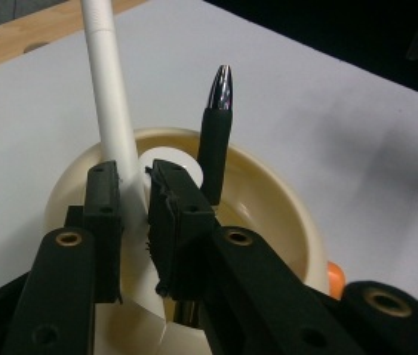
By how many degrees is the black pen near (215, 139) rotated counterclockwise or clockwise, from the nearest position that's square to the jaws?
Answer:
2° clockwise
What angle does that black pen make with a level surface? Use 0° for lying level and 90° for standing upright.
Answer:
48°
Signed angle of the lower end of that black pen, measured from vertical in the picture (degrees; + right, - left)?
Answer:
-5
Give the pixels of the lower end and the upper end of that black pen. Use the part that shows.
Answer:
(208, 209) and (222, 65)
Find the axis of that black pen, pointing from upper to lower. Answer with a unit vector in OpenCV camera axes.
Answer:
[-0.09, 0.99, 0.14]
